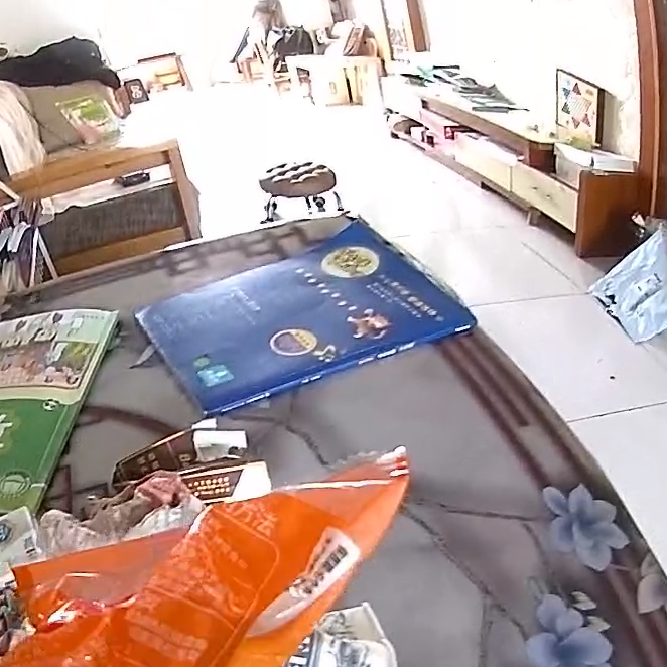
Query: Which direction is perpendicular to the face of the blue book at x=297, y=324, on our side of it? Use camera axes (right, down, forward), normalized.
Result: x=-0.04, y=-0.84, z=-0.55
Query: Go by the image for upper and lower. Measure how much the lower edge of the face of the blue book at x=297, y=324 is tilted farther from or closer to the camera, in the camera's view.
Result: closer by 58 deg
